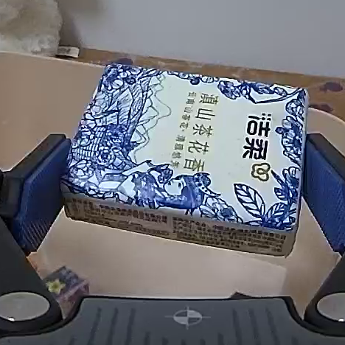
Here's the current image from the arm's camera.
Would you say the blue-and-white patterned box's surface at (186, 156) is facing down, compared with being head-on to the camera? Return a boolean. false
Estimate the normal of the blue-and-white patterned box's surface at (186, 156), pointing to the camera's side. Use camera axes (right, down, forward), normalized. x=-0.02, y=-0.51, z=-0.86
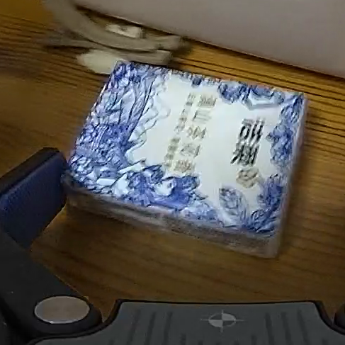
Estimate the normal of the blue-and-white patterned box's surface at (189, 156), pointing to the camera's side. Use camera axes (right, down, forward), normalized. x=-0.13, y=-0.44, z=-0.89
